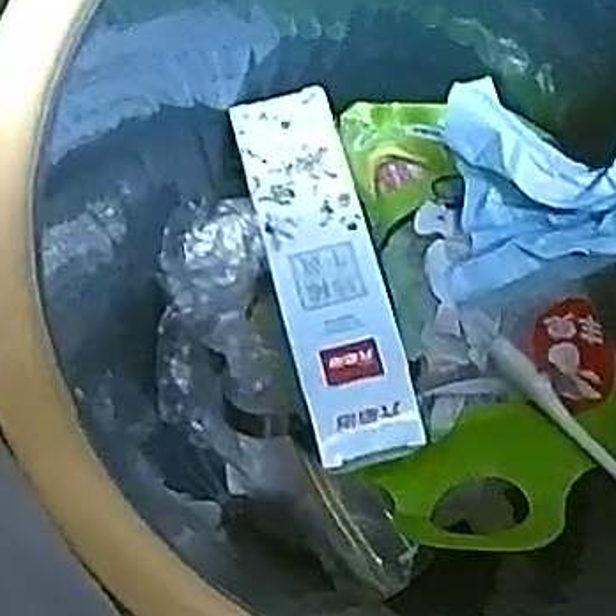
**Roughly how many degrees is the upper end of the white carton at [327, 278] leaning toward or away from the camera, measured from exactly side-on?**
26° away

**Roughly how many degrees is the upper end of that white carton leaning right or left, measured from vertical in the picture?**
14° left

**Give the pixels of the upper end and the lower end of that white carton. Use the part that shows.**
[279, 93] and [374, 463]

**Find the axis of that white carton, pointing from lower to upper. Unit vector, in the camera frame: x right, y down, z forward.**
x=-0.22, y=-0.88, z=0.41

